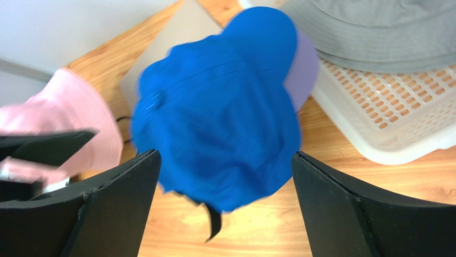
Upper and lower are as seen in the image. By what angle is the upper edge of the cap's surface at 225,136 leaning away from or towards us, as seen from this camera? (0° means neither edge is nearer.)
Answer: Towards by 5 deg
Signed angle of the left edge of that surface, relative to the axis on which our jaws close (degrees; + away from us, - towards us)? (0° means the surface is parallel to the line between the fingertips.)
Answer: -2
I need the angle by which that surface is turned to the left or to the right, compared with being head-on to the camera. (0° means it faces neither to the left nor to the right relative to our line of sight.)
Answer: Right by 1 deg
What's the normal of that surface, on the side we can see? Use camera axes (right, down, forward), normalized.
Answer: (0.03, 0.05, -1.00)
